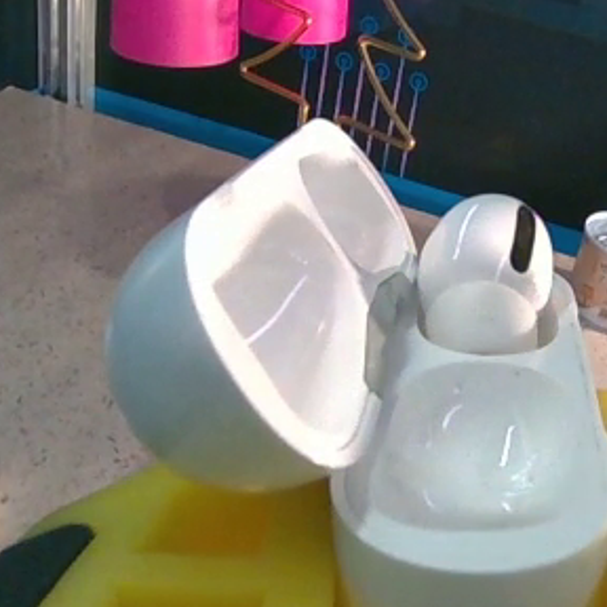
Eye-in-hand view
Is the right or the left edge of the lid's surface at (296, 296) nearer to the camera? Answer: the left edge
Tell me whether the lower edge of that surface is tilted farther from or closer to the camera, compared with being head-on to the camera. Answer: closer to the camera
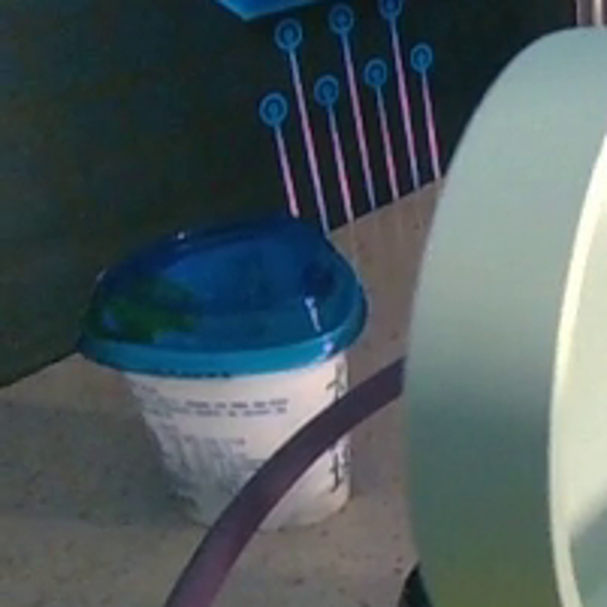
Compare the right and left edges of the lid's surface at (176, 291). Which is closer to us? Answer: the right edge
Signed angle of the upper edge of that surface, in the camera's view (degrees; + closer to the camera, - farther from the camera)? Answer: -51
